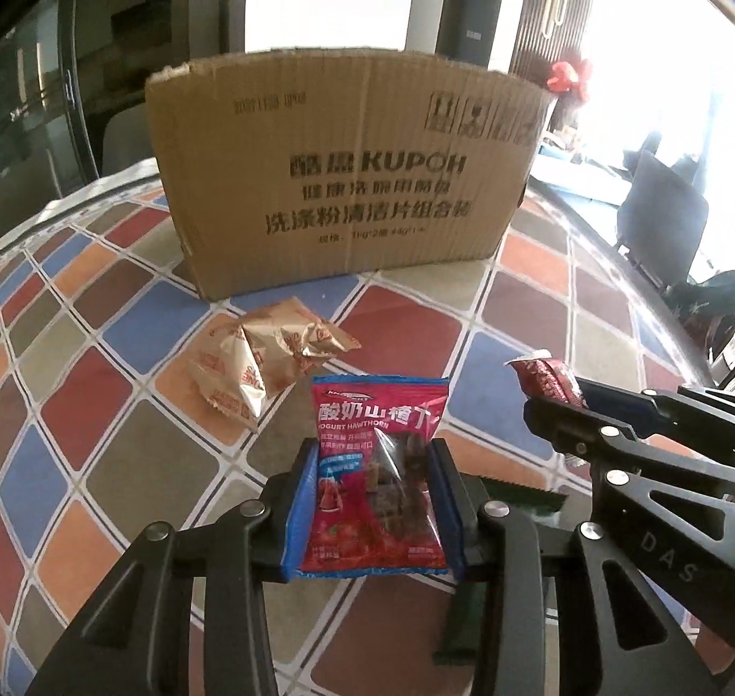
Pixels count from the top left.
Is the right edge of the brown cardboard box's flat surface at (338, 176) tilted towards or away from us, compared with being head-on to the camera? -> Away
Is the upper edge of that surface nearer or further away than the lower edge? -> Nearer
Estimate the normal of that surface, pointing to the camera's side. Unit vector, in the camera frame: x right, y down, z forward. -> [0.30, 0.80, -0.52]
